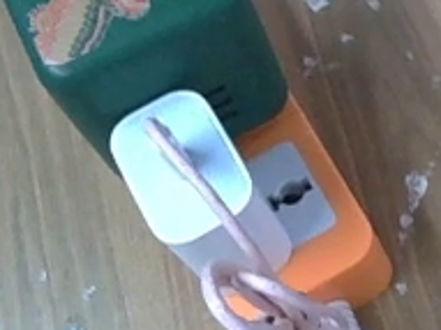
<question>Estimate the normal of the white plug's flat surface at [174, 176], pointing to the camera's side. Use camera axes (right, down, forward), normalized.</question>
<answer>[-0.26, -0.45, -0.85]</answer>
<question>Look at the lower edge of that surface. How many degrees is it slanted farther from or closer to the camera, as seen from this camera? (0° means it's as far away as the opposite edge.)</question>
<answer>Closer to the camera by 28°</answer>
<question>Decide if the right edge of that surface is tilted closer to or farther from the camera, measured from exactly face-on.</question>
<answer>Closer to the camera</answer>
